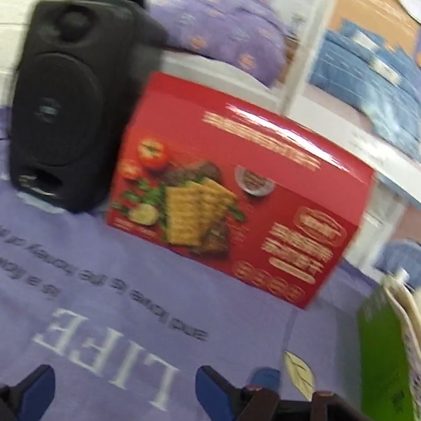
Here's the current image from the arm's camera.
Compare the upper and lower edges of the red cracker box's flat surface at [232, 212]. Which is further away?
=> Lower
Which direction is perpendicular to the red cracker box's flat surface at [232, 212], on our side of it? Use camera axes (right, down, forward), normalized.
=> [-0.13, 0.36, -0.93]
